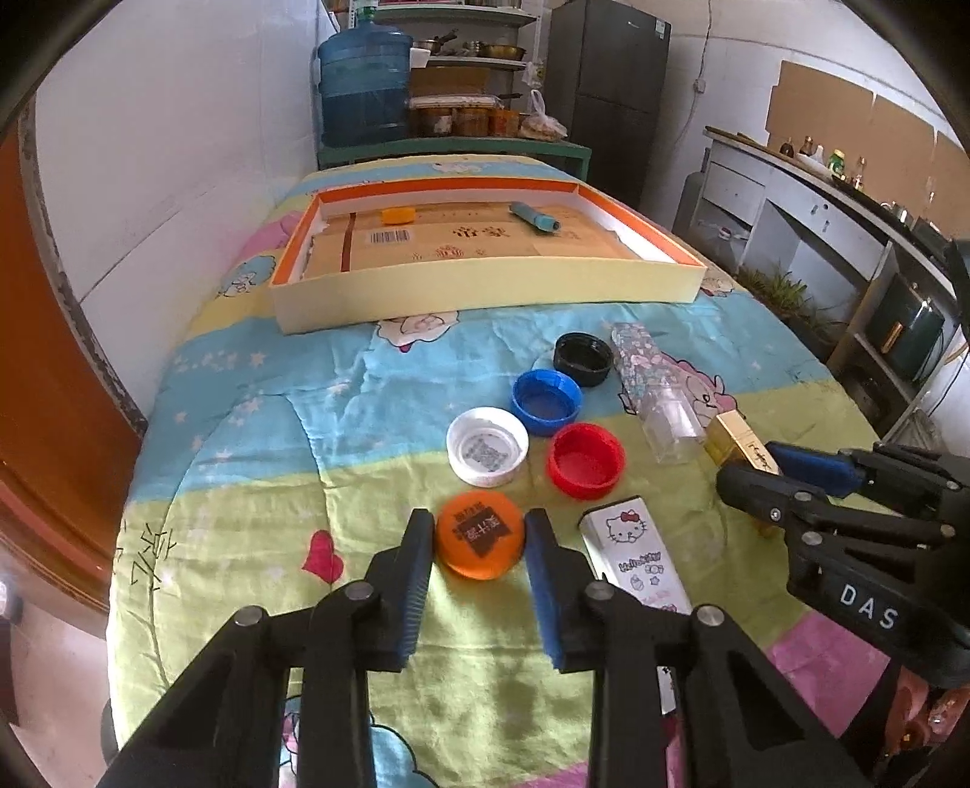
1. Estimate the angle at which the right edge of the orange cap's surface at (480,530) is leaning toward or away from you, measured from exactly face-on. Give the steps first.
Normal (right, down, forward): (0.03, -0.70, -0.71)
Result: Away from me by 1°
